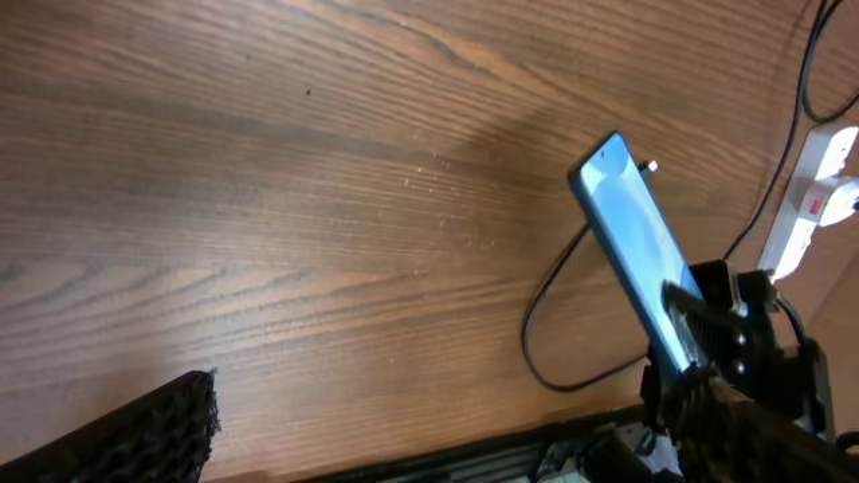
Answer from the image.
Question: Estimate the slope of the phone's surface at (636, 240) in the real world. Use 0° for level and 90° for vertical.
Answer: 40 degrees

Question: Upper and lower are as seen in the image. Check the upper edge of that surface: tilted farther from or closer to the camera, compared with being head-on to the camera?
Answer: farther from the camera

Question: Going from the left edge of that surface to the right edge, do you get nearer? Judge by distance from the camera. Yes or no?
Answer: no

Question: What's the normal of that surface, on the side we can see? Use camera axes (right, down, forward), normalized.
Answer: x=0.60, y=-0.23, z=-0.77

